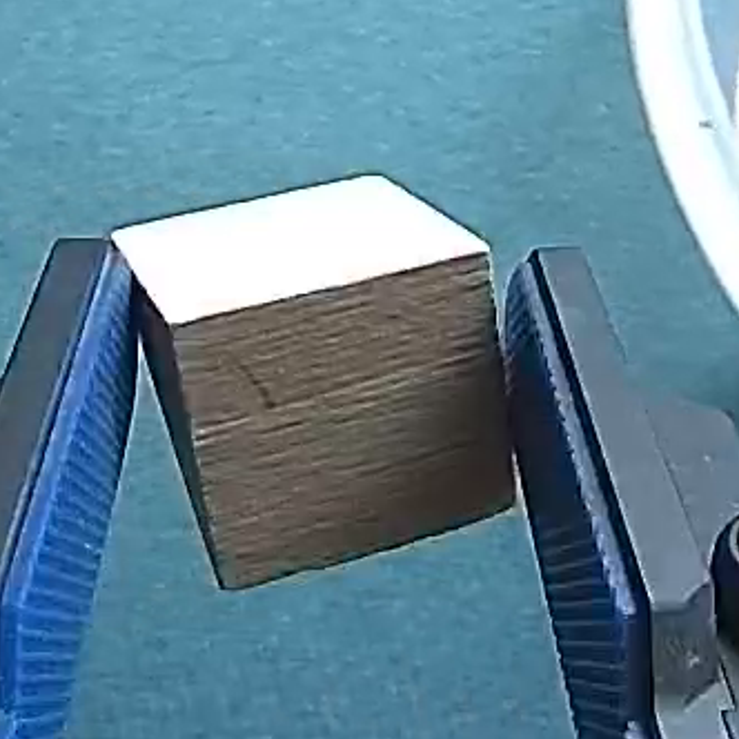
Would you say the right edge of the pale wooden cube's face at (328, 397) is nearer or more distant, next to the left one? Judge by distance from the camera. More distant.
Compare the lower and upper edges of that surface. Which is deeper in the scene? Lower.
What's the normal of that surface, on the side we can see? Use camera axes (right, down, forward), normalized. x=0.29, y=0.31, z=-0.90
